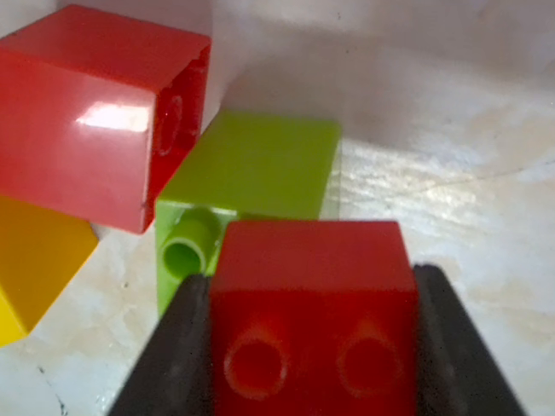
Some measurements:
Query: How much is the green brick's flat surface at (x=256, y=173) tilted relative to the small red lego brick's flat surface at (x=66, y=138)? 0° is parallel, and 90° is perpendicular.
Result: 90°.
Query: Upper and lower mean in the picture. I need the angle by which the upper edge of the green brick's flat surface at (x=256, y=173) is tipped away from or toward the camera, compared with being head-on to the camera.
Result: 58° away from the camera.
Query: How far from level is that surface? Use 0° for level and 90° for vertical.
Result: 90°.
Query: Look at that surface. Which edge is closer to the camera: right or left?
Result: The left edge.
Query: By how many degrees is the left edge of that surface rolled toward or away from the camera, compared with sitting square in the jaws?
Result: 6° toward the camera.
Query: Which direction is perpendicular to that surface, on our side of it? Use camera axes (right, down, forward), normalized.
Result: [0.09, -0.82, -0.56]
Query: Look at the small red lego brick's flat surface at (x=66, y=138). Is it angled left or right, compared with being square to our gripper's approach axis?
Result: Left.
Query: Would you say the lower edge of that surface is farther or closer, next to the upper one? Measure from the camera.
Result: Farther.
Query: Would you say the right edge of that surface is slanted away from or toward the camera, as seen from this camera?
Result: Toward the camera.
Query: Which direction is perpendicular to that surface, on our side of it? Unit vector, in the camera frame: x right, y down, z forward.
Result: [-0.22, 0.53, -0.82]
